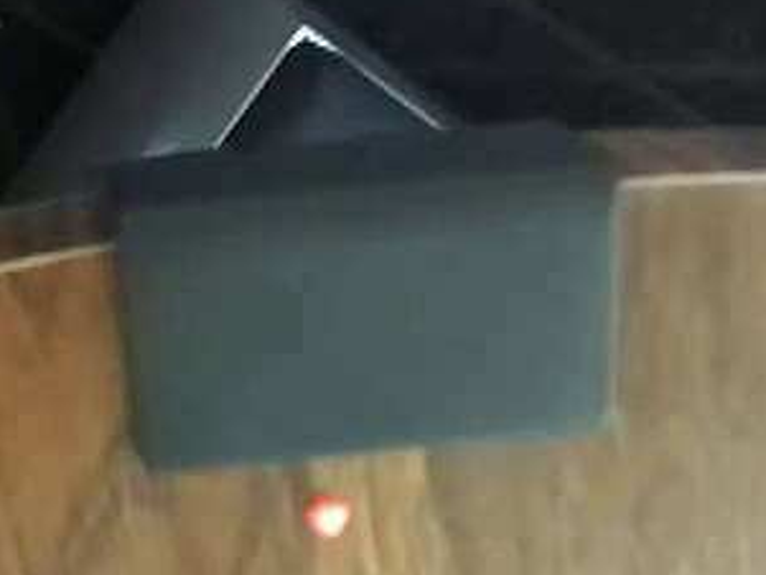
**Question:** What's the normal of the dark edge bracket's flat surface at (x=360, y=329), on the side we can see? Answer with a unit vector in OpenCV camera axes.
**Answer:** x=0.17, y=0.26, z=-0.95

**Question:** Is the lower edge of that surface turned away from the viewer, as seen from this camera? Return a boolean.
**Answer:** True

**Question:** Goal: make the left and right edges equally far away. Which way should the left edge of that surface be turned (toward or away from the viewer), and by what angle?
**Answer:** Turn it away from the viewer by 10 degrees

